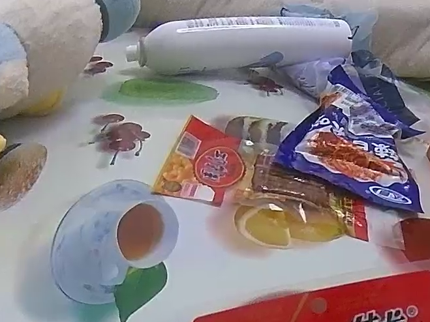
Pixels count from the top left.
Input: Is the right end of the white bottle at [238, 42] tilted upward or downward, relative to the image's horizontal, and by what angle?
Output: 4 degrees up
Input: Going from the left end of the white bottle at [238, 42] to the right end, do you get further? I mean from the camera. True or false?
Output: true
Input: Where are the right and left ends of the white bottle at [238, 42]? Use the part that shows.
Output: [351, 40] and [126, 56]
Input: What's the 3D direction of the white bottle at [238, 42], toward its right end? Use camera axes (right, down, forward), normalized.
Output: [0.97, -0.14, 0.22]
